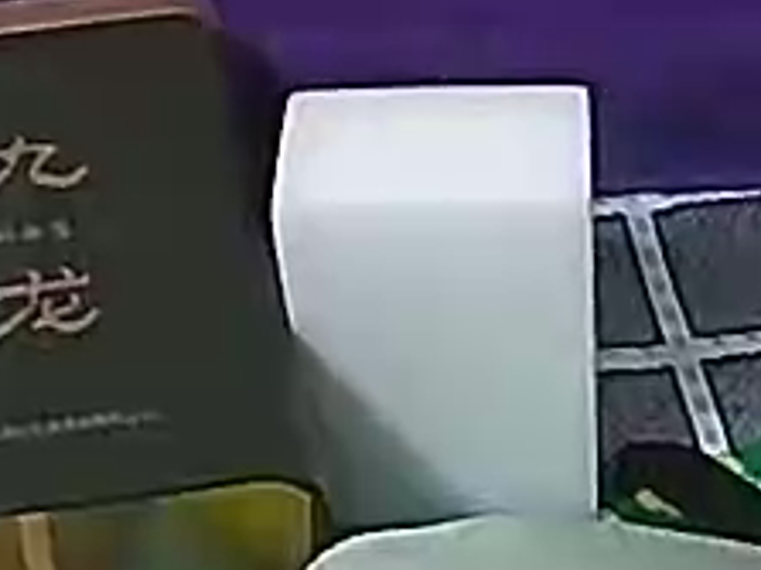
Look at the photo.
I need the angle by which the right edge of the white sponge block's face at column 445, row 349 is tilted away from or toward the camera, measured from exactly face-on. 2 degrees toward
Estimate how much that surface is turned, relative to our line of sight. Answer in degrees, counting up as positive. -44
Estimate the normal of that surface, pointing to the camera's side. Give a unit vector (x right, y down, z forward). [-0.05, 0.68, -0.74]
